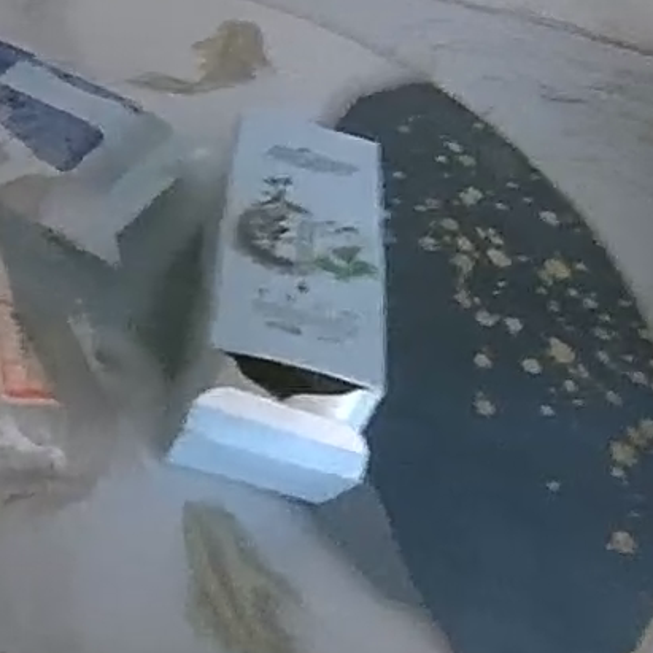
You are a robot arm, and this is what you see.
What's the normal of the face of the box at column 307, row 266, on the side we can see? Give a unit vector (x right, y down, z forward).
(0.30, -0.69, -0.66)
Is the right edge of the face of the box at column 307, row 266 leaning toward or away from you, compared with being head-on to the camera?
away
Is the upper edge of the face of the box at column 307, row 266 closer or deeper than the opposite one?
deeper
